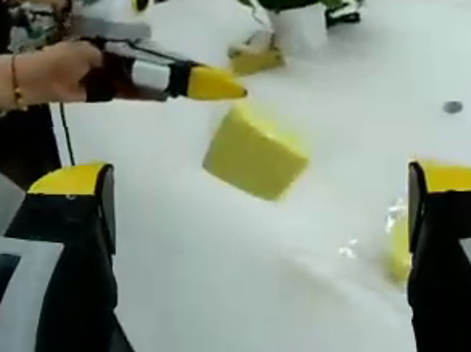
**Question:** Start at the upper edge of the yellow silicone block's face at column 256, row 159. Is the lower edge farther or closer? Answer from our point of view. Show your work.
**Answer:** Normal (right, down, forward): [-0.28, 0.43, -0.86]
Result: Farther

